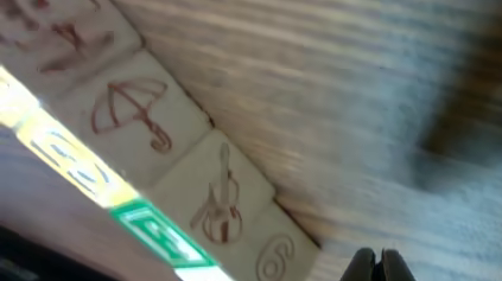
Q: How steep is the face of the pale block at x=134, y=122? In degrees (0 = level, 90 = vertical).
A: 90 deg
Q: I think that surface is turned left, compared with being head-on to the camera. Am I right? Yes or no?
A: no
